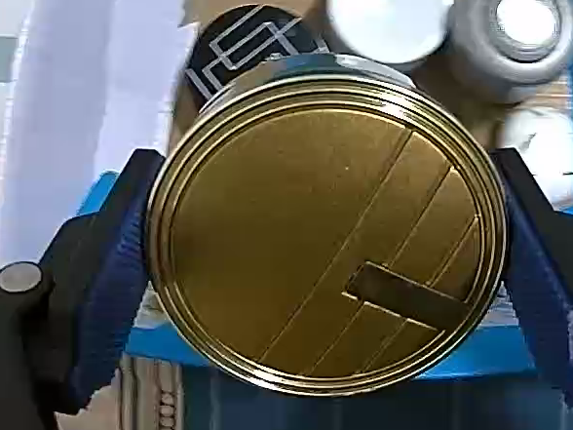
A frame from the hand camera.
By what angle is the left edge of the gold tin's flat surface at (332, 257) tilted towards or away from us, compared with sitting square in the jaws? 0°
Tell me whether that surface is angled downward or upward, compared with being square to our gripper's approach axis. up
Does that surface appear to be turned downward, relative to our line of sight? yes
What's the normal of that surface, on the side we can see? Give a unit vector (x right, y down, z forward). [-0.04, 0.30, -0.95]
